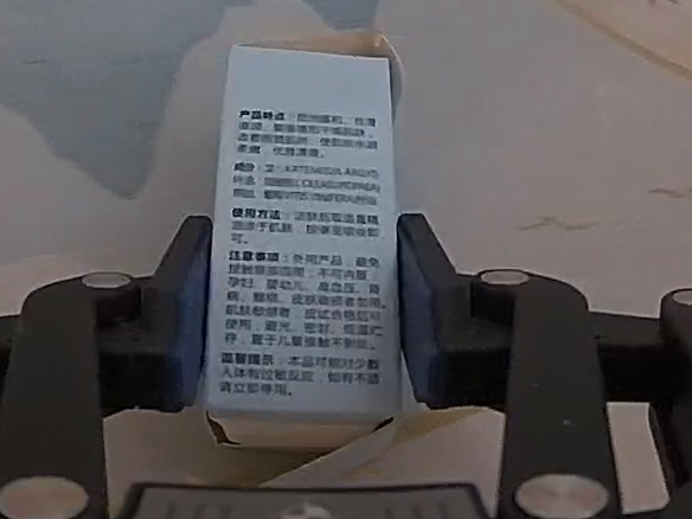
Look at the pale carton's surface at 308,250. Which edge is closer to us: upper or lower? the lower edge
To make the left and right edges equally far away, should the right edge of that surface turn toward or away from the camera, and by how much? turn it 5° toward the camera
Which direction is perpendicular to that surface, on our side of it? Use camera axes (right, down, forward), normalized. [0.11, -0.38, -0.92]
